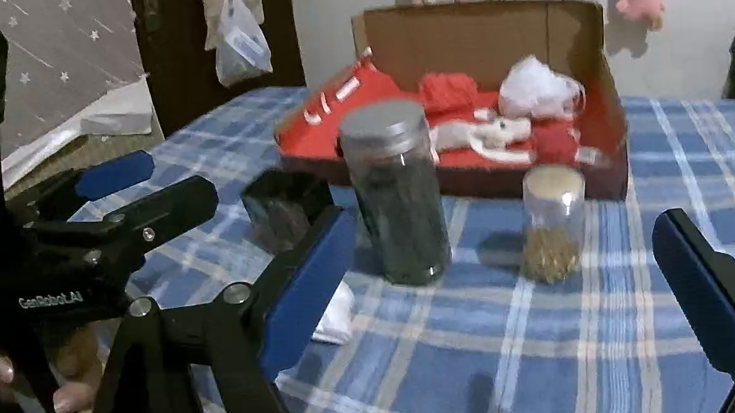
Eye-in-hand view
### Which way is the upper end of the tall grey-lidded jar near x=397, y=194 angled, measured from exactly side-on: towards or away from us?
towards

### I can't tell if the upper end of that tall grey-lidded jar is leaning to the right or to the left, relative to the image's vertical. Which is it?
left

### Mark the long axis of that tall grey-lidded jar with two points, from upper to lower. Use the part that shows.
x=379, y=99 and x=420, y=286

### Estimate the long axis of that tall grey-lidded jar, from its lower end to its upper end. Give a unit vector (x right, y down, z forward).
x=-0.21, y=-0.81, z=-0.54

